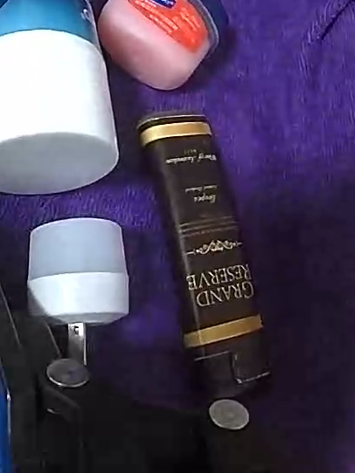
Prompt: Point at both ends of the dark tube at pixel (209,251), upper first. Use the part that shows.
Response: (173,107) and (231,397)

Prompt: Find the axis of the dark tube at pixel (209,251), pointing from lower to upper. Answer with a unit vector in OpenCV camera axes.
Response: x=-0.22, y=-0.95, z=0.21

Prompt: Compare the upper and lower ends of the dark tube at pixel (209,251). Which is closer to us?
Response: lower

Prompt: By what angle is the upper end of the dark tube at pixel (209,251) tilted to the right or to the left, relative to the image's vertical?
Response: 11 degrees left

